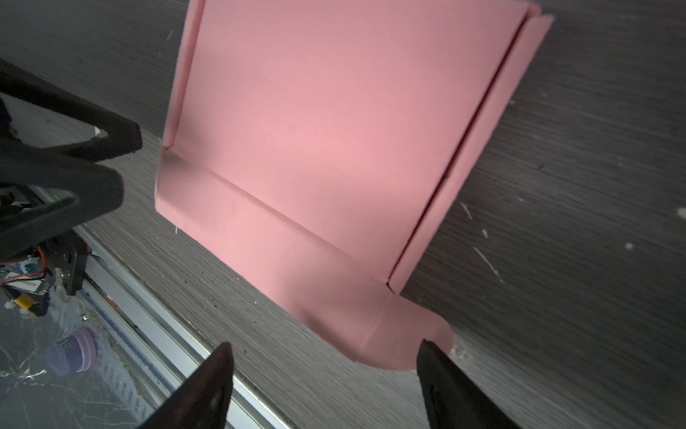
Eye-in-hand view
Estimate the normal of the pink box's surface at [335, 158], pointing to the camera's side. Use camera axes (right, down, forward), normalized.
x=-0.32, y=0.08, z=-0.95

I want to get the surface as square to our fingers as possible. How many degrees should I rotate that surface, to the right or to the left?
Turn it to the right by 24 degrees

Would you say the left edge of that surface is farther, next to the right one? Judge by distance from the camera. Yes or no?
Yes

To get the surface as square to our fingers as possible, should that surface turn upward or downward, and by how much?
Turn it downward by 22 degrees

